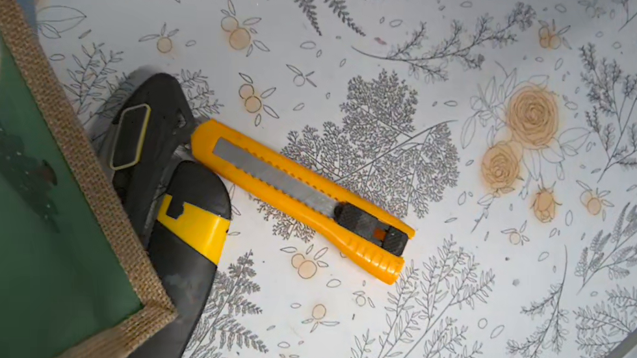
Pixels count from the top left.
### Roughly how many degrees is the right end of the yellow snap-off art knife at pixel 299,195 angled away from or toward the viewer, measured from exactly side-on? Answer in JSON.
{"direction": "away", "degrees": 6}

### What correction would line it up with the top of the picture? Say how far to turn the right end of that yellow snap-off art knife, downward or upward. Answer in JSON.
{"turn": "up", "degrees": 31}

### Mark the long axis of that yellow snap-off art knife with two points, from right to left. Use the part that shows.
408,260 and 193,132

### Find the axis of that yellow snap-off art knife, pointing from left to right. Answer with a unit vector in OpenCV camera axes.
[0.86, 0.49, 0.12]

